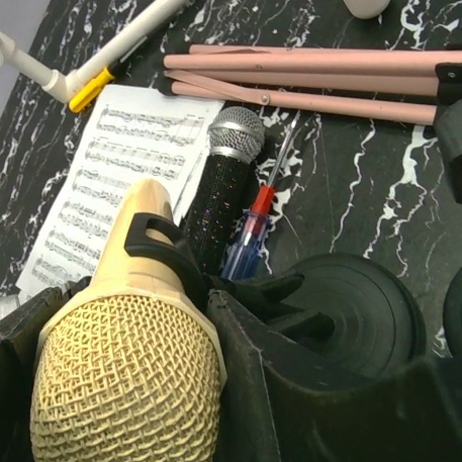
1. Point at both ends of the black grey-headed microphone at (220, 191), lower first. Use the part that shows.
(199, 270) and (242, 107)
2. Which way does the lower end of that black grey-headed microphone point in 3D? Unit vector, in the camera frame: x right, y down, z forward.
x=-0.25, y=0.96, z=-0.11
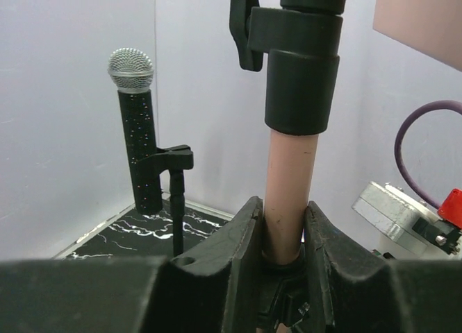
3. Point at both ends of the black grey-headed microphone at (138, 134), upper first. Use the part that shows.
(129, 48) and (147, 215)
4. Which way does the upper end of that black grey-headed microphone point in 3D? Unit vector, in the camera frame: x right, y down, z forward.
x=0.02, y=-0.90, z=-0.43
